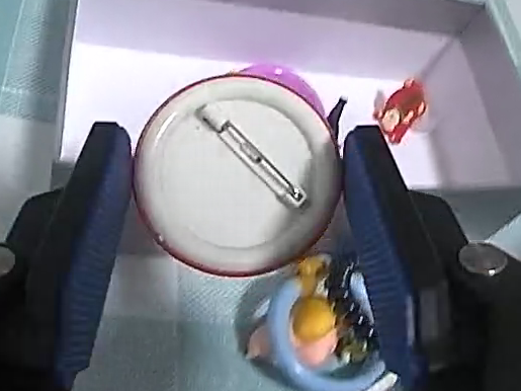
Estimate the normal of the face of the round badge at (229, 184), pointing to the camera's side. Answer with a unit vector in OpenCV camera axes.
x=0.07, y=-0.12, z=-0.99
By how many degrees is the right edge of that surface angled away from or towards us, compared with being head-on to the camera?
1 degree away
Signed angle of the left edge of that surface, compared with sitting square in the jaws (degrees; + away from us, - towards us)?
-1
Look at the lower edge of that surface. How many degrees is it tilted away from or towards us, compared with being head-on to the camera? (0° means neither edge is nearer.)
8 degrees towards
